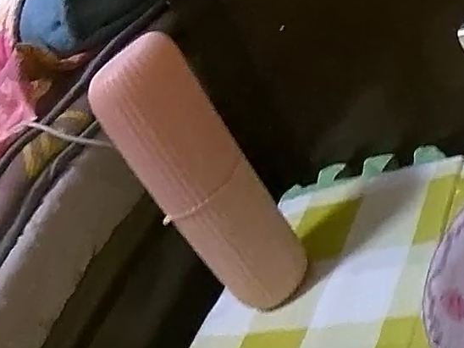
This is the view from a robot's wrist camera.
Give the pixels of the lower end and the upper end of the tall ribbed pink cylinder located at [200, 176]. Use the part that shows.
[289, 298] and [120, 50]

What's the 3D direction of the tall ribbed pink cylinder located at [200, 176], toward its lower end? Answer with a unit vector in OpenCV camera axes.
[0.55, 0.75, 0.37]

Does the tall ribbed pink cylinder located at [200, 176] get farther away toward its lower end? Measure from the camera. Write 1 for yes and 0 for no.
1

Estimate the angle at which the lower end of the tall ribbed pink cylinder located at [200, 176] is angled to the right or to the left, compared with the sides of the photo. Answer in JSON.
{"direction": "right", "degrees": 34}

